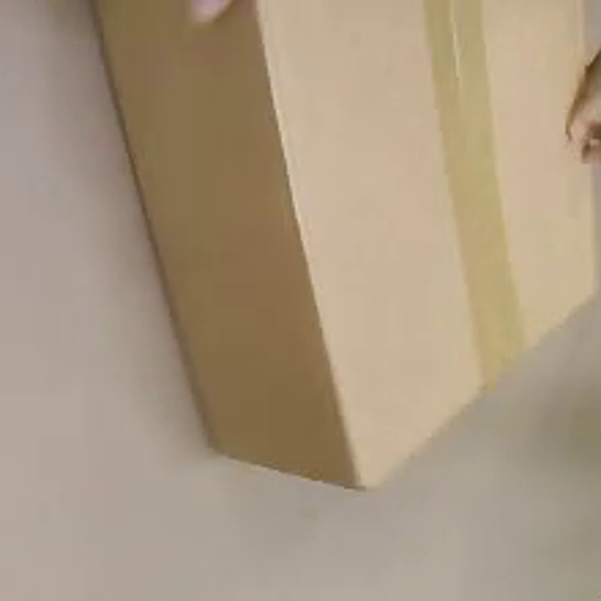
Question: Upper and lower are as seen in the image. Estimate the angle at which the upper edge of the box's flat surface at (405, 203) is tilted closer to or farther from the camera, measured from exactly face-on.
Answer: 7° closer to the camera

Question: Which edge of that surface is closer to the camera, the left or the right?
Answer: The left edge

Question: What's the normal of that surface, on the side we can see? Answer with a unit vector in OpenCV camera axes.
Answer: [0.74, 0.10, -0.66]

